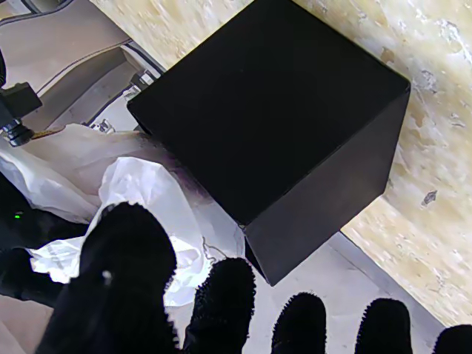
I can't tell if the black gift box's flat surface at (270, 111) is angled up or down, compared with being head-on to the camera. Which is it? up
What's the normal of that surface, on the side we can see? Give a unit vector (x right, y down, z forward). [-0.20, -0.49, -0.85]
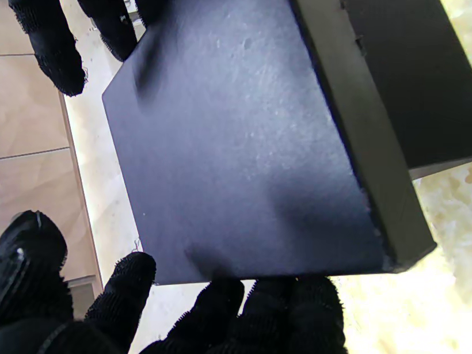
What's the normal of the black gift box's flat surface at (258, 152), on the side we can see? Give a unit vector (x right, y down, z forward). [-0.65, 0.12, -0.75]
